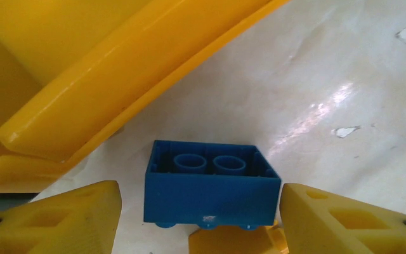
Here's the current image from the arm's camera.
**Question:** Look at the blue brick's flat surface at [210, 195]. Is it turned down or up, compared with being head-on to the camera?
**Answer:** down

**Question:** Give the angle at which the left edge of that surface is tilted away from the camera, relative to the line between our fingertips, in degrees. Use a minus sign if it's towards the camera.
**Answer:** -4

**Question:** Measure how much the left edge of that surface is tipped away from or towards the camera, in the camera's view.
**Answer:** towards the camera by 6°

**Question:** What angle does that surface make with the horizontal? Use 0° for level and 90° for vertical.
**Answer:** 9°

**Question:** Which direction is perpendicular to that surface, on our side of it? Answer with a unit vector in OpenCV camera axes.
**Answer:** [0.07, 0.19, -0.98]

